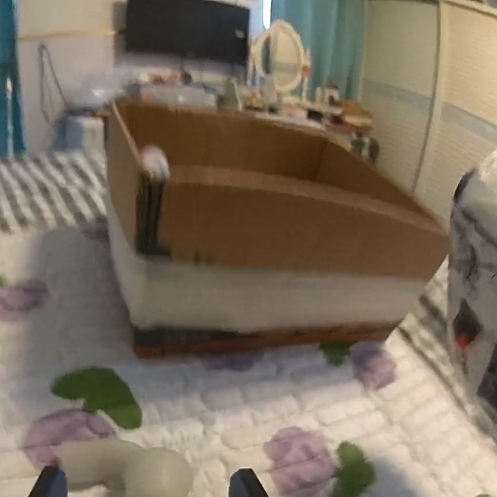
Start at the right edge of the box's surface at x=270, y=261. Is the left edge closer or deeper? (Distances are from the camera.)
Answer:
Closer.
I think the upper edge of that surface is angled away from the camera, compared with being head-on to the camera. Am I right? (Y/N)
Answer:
N
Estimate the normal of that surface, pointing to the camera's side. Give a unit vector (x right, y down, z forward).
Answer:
(0.40, 0.49, -0.77)
